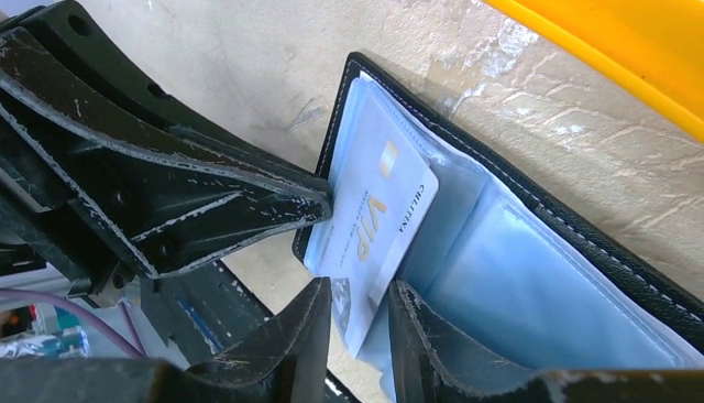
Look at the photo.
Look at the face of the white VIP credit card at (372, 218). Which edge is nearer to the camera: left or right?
right
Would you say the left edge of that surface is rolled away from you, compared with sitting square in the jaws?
yes
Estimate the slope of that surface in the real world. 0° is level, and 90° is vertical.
21 deg
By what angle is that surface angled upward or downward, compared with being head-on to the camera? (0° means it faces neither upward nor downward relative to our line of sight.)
3 deg up
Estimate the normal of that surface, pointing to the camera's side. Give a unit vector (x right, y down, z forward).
[-0.91, -0.04, -0.41]
